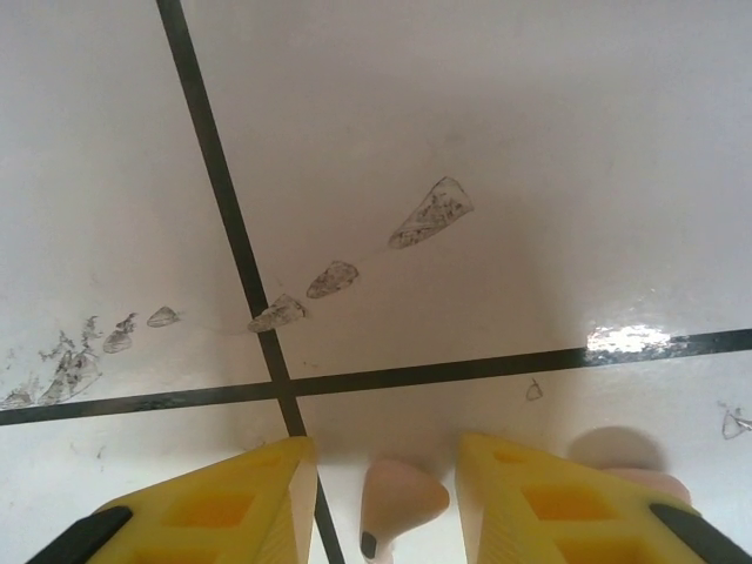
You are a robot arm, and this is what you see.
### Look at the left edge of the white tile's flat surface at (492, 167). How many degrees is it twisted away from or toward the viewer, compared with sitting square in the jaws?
Away by 8 deg

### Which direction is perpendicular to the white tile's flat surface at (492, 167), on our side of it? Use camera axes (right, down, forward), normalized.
[-0.14, 0.32, -0.93]

